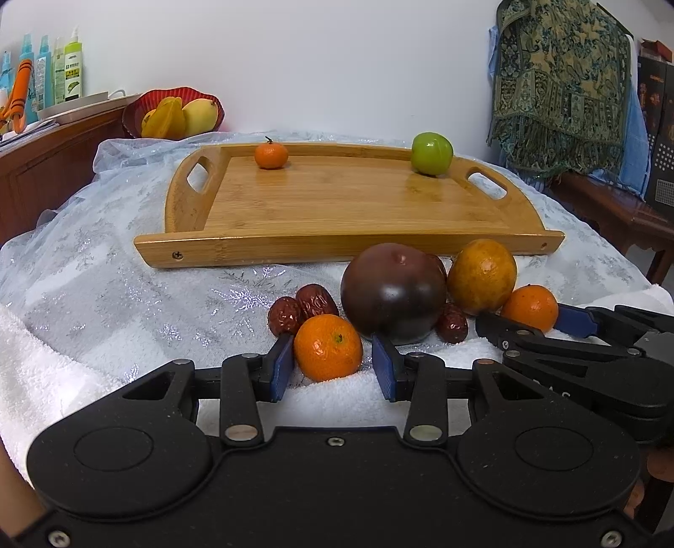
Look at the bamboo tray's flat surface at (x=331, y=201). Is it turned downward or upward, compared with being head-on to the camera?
upward

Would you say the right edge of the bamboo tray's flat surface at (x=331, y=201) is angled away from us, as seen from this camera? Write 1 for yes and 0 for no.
1

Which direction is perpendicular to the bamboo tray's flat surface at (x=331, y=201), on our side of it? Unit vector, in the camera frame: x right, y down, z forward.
[0.09, -0.80, -0.59]

